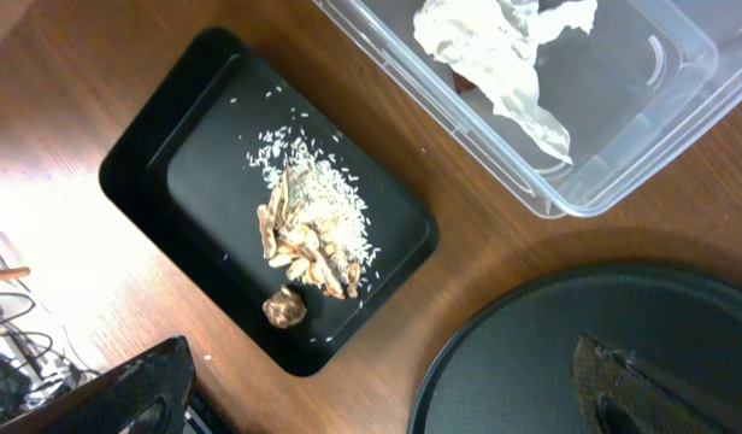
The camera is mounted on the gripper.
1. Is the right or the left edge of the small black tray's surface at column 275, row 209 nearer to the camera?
Right
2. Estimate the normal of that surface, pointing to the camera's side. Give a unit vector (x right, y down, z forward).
[-0.18, 0.07, -0.98]
